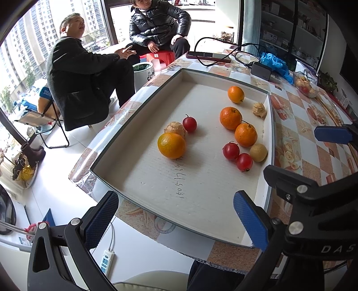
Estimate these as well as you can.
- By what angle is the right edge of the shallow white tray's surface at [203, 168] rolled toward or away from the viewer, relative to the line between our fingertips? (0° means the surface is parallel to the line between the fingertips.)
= 4° toward.
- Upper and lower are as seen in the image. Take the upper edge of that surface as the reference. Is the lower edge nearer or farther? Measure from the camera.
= Nearer.
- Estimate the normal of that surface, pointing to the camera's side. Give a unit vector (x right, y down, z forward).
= x=-0.03, y=-0.58, z=-0.81
